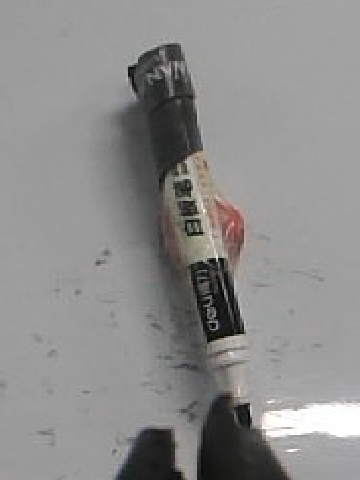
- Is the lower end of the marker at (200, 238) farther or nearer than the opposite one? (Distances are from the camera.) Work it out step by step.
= Ends: lower (247, 426); upper (153, 48)
Axis, upper to lower (right, down, forward): (0.23, 0.95, -0.20)
Result: Nearer.
